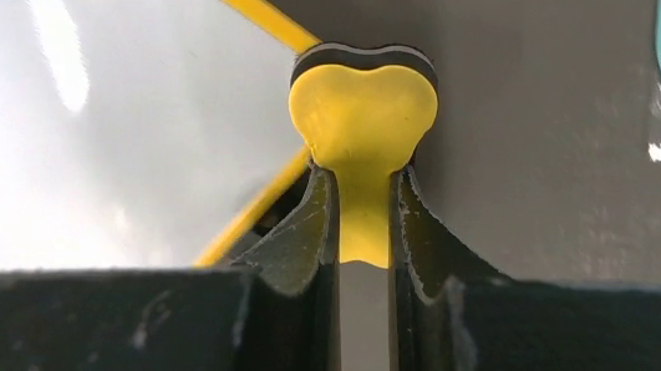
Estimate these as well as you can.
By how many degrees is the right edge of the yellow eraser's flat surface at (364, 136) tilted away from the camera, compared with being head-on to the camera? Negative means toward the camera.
0
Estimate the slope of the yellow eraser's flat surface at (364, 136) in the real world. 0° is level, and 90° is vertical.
14°
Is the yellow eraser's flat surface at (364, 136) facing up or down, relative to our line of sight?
down
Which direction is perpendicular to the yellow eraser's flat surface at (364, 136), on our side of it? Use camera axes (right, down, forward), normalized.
(-0.06, 0.42, -0.91)
